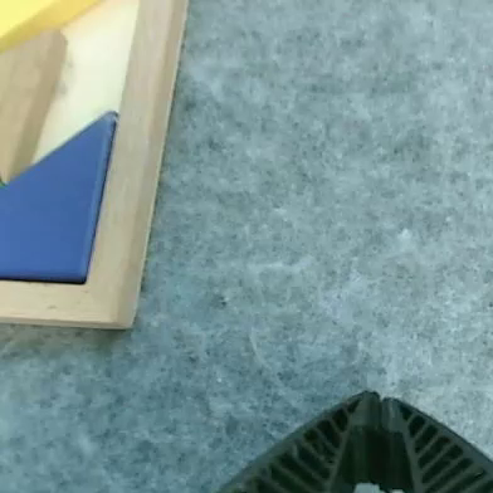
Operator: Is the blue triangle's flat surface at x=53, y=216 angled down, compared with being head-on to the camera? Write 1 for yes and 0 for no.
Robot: 0
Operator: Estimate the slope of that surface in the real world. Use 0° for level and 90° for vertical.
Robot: 1 deg
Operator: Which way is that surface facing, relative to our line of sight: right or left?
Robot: Left
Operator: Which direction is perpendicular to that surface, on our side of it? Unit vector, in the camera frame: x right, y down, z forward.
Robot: [-0.23, -0.34, -0.91]
